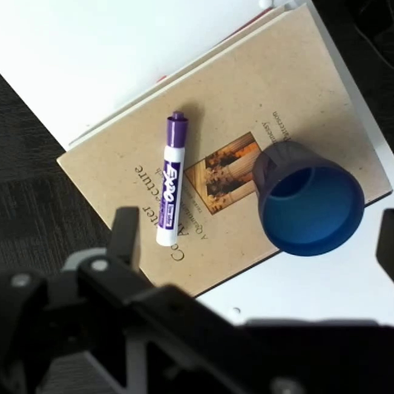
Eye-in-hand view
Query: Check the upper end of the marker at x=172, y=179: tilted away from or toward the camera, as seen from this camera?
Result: toward
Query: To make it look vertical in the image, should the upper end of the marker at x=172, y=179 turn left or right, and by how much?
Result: turn it 4 degrees left
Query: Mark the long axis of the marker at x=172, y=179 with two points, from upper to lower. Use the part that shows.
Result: x=177, y=111 and x=166, y=246
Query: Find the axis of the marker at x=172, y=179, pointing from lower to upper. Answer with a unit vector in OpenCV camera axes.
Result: [0.09, -0.92, -0.38]
